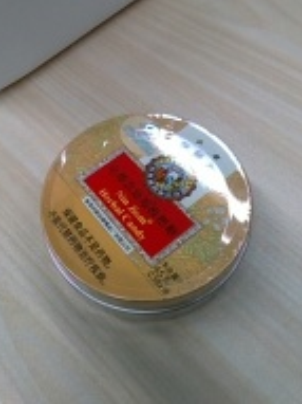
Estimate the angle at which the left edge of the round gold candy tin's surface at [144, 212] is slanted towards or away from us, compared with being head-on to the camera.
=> 0 degrees
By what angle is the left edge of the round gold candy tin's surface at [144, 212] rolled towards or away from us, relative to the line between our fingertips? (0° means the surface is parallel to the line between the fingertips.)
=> 5 degrees away
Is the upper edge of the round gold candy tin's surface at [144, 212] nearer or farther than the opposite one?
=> farther
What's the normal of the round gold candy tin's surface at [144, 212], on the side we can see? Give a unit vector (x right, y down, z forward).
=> x=0.00, y=-0.45, z=-0.90
